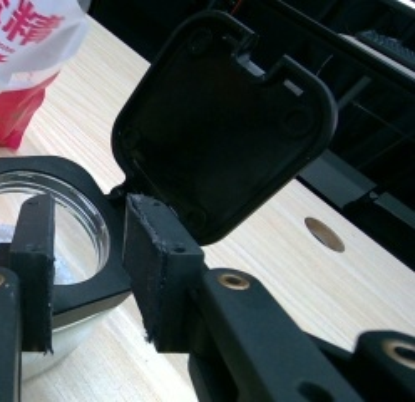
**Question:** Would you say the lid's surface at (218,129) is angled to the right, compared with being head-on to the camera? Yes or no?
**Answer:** no

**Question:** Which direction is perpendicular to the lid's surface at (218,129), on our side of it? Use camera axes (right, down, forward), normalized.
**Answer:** x=-0.53, y=0.02, z=-0.85

